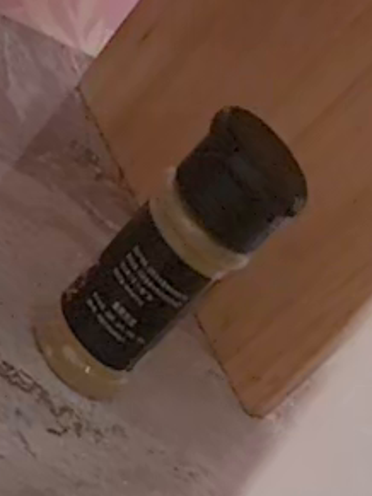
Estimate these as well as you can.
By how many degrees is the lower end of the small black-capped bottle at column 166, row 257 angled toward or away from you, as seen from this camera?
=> 23° away from me
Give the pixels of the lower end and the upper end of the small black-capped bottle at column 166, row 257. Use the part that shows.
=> column 55, row 373 and column 280, row 138
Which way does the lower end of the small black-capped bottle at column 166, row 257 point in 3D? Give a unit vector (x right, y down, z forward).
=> [-0.67, 0.64, 0.38]
